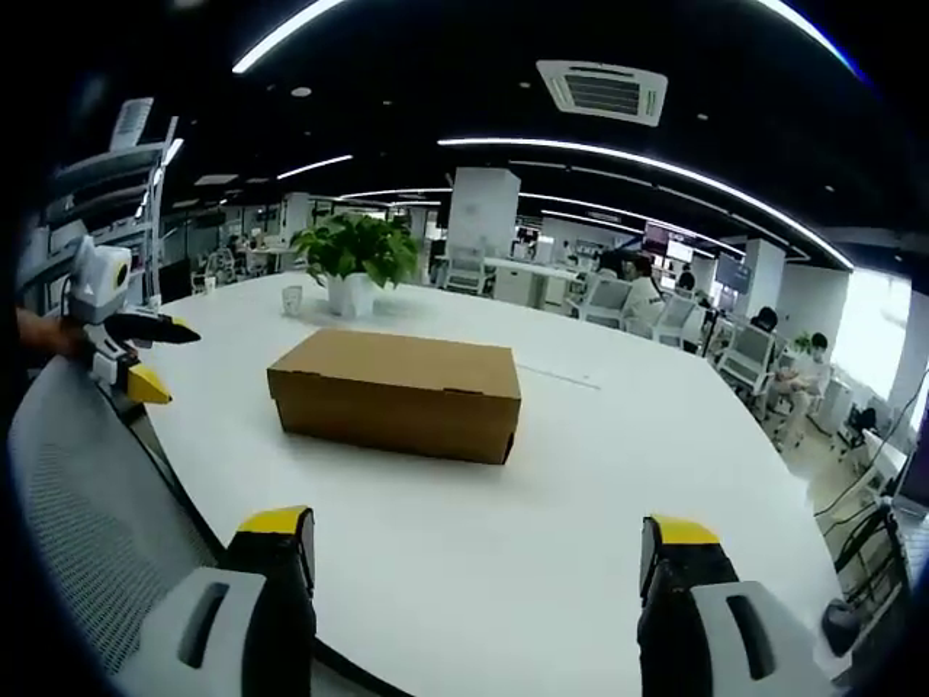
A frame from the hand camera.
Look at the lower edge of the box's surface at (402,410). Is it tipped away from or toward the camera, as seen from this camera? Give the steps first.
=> Normal (right, down, forward): [-0.07, 0.37, -0.93]
Result: away from the camera
